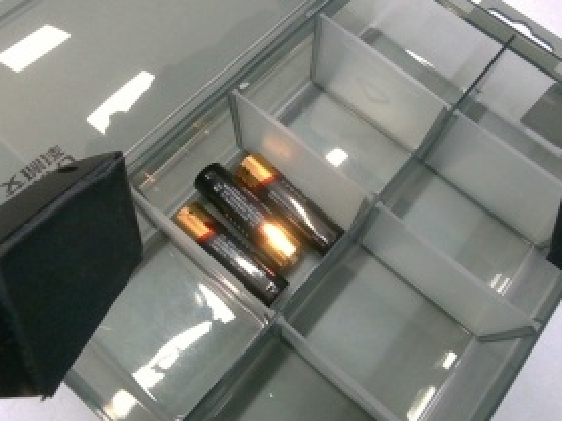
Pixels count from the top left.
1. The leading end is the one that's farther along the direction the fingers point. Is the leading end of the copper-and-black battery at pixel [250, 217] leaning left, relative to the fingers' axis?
yes
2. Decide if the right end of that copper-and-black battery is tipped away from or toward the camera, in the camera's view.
toward
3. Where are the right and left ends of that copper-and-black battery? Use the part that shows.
[297, 260] and [202, 172]
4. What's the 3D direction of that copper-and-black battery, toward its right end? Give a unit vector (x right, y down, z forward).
x=0.72, y=0.66, z=-0.21
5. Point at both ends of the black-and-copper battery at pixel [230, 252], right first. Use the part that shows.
[278, 294] and [182, 208]
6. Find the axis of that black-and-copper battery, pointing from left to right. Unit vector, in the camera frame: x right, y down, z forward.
x=0.74, y=0.64, z=-0.21
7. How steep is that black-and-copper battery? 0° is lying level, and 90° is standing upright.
1°
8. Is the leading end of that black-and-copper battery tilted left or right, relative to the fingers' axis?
left
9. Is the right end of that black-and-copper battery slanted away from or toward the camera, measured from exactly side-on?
toward
